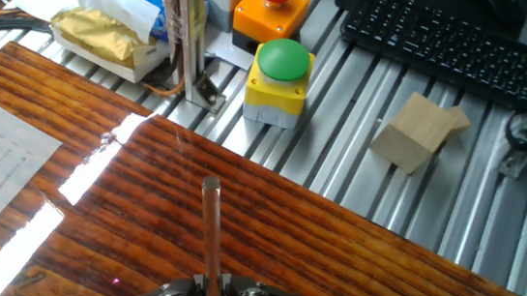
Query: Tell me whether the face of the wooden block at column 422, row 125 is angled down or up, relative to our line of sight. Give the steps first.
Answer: Normal (right, down, forward): x=0.13, y=-0.50, z=-0.85
Result: Up.
